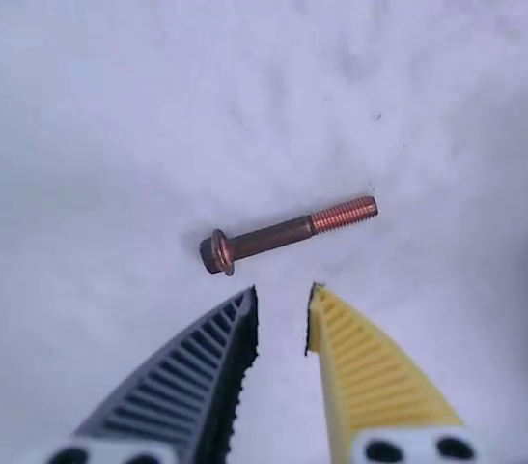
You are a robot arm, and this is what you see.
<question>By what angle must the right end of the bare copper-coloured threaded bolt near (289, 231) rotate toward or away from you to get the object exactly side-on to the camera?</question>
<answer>turn it away from me by 5 degrees</answer>
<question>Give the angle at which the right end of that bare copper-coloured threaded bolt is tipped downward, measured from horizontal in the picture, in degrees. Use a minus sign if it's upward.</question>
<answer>-18</answer>
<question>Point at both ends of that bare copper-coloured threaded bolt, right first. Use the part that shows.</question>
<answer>(376, 203) and (202, 260)</answer>
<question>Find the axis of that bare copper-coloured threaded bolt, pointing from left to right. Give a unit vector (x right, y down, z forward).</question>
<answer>[0.94, -0.31, -0.14]</answer>
